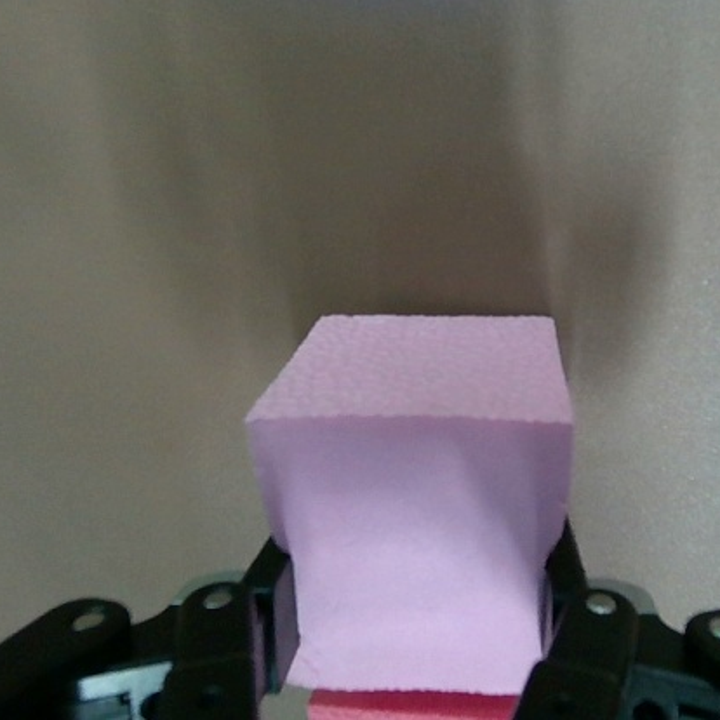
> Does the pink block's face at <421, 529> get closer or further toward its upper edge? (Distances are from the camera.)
Closer.
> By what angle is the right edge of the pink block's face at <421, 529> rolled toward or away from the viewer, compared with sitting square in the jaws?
Toward the viewer by 2 degrees.
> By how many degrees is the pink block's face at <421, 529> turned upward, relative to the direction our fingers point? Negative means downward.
-12
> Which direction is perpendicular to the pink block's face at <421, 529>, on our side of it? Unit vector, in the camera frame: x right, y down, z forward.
[-0.19, 0.36, -0.91]
